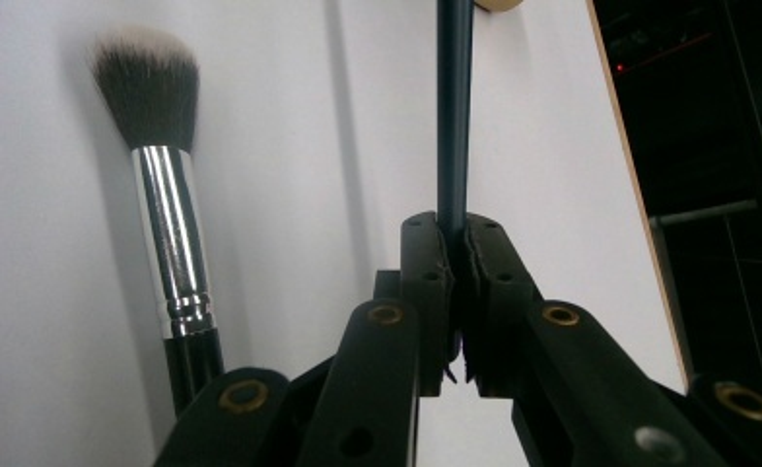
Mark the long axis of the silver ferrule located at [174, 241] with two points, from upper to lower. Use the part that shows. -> [161, 146] and [187, 335]
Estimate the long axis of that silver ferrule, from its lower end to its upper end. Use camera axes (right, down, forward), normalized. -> [-0.19, -0.98, 0.11]
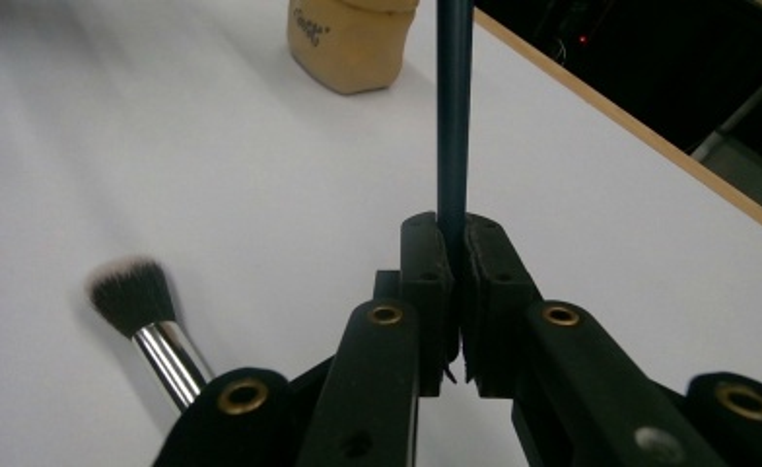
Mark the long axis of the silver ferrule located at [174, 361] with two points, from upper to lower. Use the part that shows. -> [151, 323] and [198, 400]
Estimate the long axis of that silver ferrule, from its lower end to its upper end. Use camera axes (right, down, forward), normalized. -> [-0.62, -0.70, 0.35]
